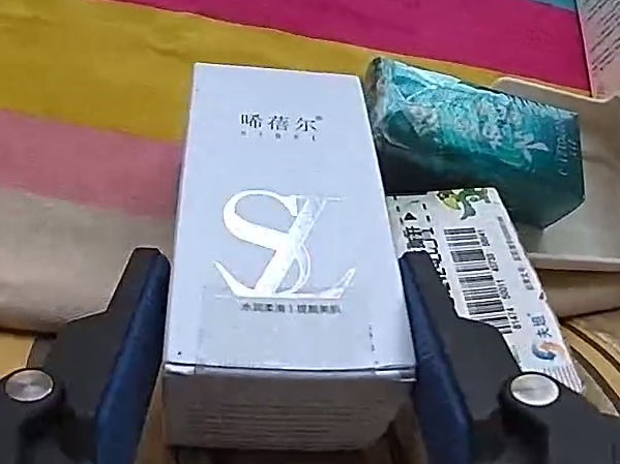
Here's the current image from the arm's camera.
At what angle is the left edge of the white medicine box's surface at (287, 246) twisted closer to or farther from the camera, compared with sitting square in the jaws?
closer by 5 deg
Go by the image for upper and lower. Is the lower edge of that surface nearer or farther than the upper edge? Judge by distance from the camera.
nearer
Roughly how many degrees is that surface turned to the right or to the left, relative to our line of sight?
right by 8 deg
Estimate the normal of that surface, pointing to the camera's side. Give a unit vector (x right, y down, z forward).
[0.13, -0.64, -0.76]
